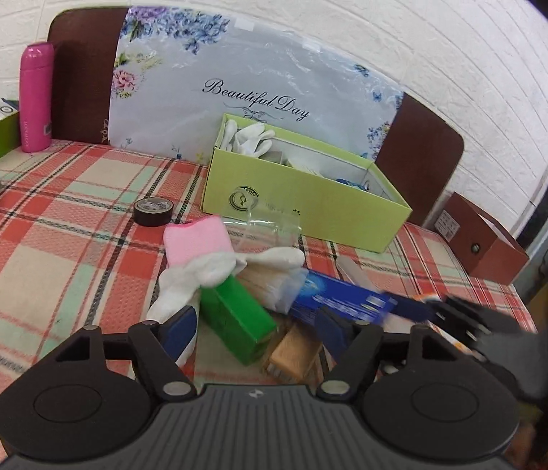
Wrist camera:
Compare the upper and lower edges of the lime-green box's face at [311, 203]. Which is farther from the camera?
the lower edge
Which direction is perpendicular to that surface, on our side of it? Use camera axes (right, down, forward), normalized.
x=0.07, y=0.66, z=-0.75
